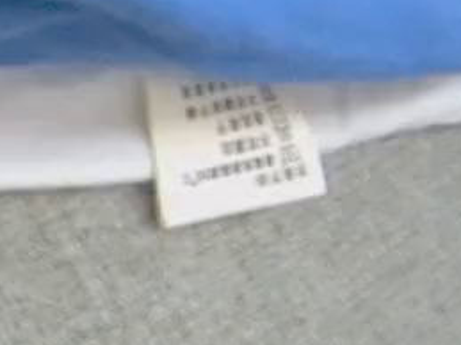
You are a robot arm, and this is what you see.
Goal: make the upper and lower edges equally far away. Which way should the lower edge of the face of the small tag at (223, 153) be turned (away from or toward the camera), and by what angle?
turn it 10° away from the camera
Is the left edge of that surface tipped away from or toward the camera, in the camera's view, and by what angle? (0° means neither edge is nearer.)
45° toward
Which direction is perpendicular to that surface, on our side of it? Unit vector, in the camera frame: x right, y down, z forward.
x=0.71, y=-0.11, z=-0.69
